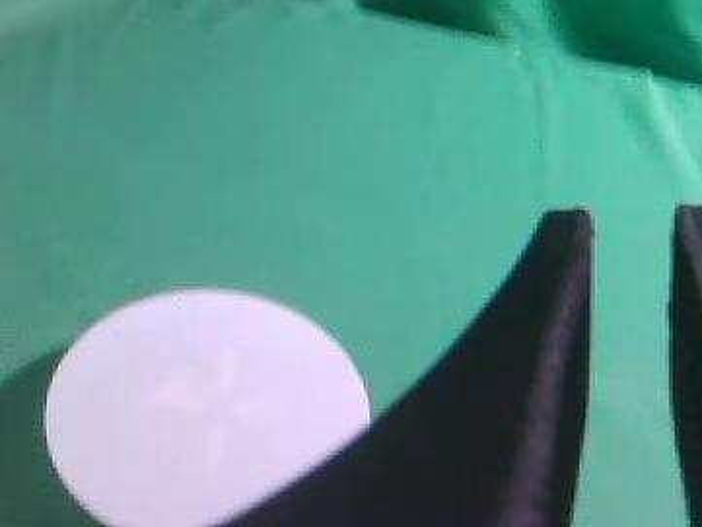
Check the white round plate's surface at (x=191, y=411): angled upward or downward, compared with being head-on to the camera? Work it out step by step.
Normal (right, down, forward): x=0.26, y=-0.68, z=-0.69
Result: upward

